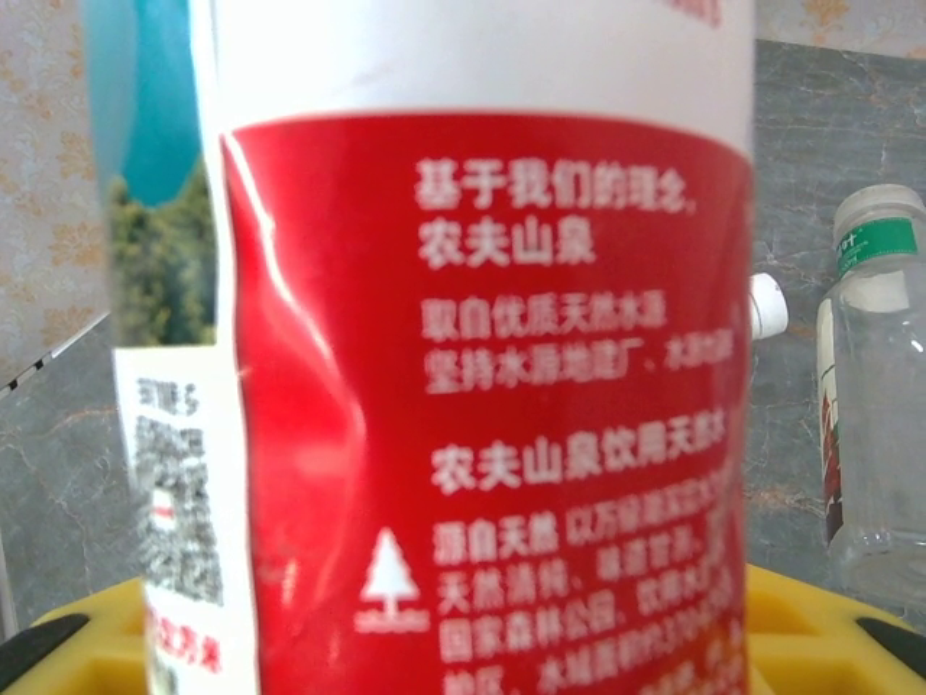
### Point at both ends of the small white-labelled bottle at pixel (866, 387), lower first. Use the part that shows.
(863, 596) and (870, 186)

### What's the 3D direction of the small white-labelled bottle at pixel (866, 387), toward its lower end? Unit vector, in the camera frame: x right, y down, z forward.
(-0.40, 0.76, -0.52)

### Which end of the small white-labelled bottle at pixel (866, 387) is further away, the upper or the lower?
the upper end

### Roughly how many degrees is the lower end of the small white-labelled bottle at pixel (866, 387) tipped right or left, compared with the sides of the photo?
1° left

